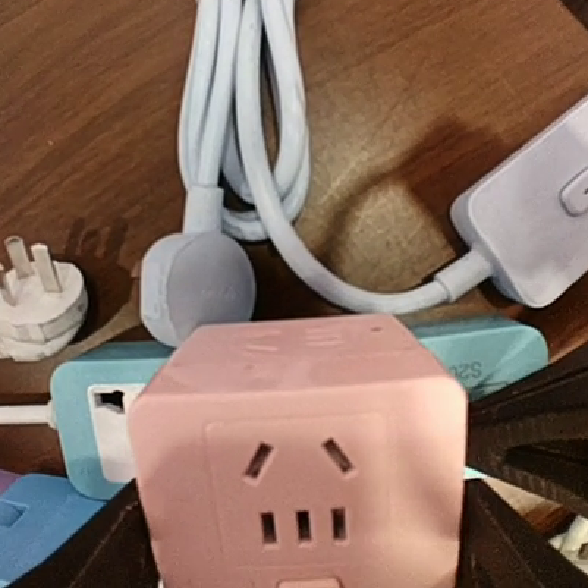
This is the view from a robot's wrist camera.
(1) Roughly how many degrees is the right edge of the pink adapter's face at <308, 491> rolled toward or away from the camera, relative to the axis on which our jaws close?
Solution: 1 degree away from the camera.
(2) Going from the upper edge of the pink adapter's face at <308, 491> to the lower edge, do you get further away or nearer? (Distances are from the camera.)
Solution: Further away.
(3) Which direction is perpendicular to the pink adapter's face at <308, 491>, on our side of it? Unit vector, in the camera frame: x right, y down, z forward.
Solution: (-0.01, 0.12, -0.99)
